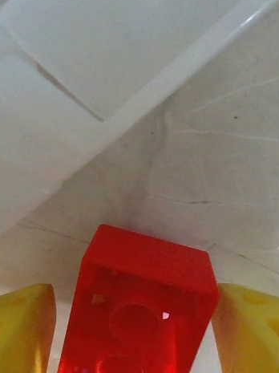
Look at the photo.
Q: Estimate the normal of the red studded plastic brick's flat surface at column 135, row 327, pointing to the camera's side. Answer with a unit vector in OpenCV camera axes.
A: (-0.10, 0.29, -0.95)
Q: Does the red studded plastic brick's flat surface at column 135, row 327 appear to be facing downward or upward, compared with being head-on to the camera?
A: downward
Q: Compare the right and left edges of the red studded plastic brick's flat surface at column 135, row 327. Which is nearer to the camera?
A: the right edge
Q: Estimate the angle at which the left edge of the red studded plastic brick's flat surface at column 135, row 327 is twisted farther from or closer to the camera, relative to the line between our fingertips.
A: 7° farther from the camera
